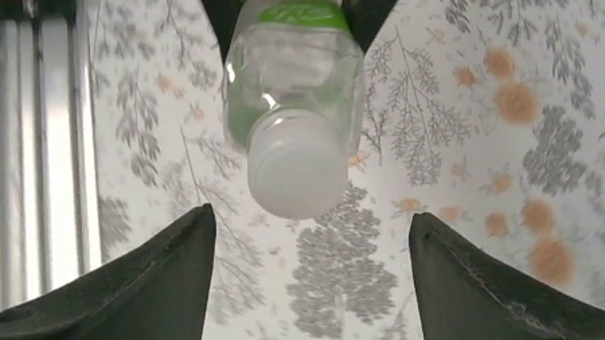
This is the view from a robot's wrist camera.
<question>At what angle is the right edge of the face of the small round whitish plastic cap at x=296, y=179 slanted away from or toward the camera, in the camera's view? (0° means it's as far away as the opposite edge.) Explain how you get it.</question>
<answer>Normal (right, down, forward): x=0.02, y=0.44, z=-0.90
Result: 0°.</answer>
